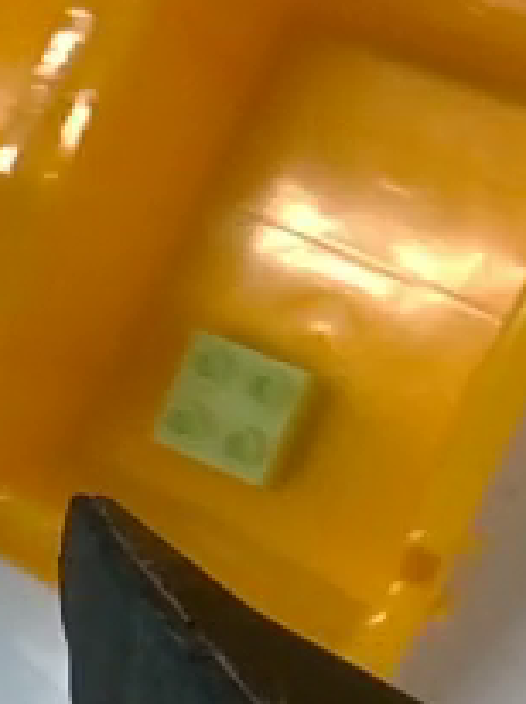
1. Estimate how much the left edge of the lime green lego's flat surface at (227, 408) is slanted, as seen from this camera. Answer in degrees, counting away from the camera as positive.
13
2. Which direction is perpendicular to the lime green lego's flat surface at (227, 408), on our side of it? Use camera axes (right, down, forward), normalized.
[-0.21, -0.08, -0.97]
